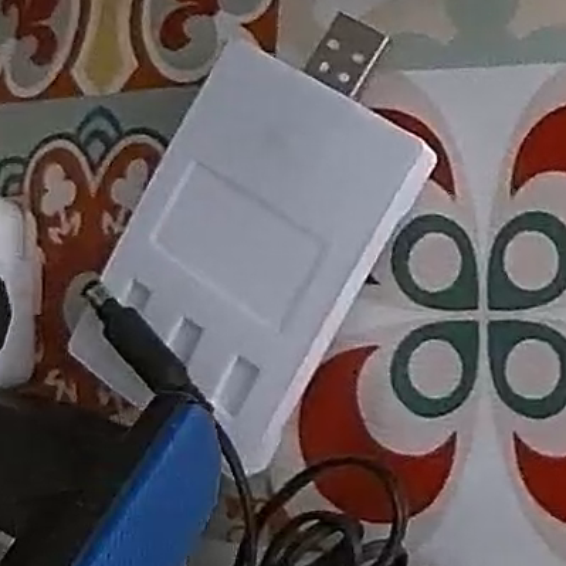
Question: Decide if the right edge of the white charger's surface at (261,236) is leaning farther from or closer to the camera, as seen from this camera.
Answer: Closer.

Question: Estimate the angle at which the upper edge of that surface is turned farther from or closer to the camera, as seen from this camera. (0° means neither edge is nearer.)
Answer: Farther by 5°.

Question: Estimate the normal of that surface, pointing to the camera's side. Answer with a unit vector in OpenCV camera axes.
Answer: (-0.37, -0.04, -0.93)

